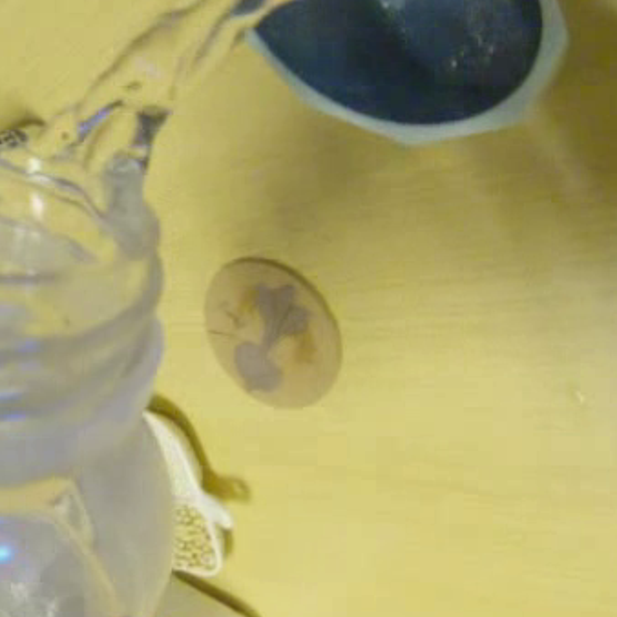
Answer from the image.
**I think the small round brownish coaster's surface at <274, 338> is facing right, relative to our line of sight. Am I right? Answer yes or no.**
No

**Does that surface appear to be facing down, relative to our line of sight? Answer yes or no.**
Yes

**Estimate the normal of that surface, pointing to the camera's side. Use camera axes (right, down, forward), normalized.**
(-0.53, 0.35, -0.77)

